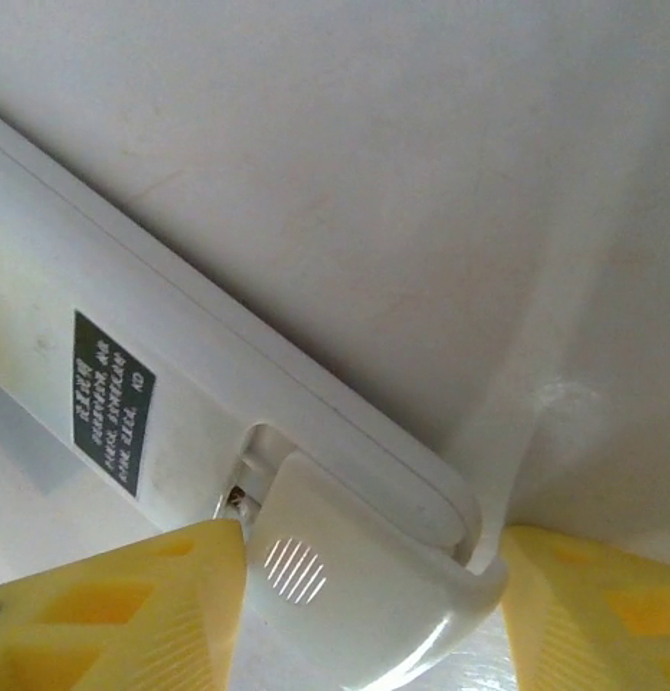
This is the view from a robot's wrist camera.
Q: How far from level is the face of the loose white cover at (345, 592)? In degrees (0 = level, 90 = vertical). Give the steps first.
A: Normal (right, down, forward): x=-0.53, y=0.34, z=-0.77
Up: x=-0.52, y=0.48, z=-0.71
Result: 9 degrees
